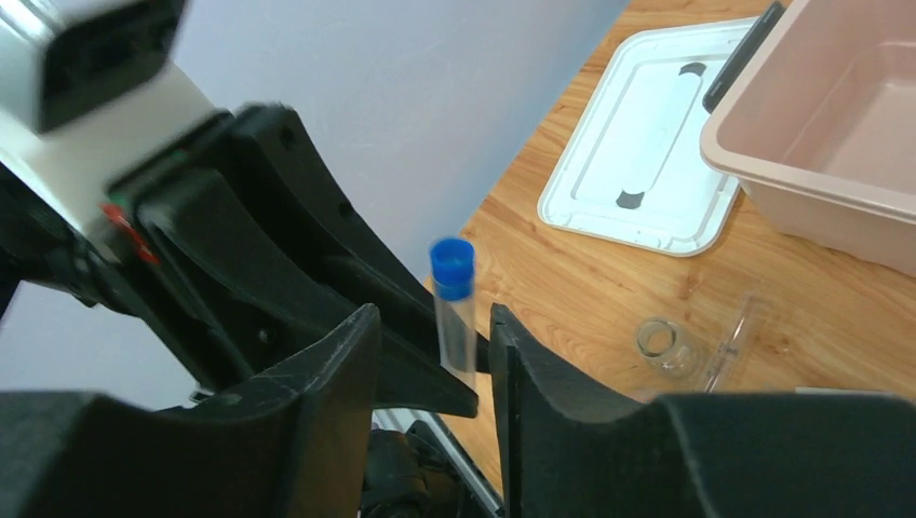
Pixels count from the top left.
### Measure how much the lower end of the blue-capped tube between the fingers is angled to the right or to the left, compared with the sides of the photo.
4° to the right

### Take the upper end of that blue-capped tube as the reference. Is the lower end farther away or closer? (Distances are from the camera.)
Farther away

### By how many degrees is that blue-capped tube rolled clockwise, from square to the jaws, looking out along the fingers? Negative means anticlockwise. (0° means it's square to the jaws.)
-3

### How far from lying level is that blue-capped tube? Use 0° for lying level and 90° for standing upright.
52°

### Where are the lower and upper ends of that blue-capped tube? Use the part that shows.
460,389 and 450,237

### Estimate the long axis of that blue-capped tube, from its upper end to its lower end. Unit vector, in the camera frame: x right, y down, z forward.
[0.04, 0.73, 0.68]

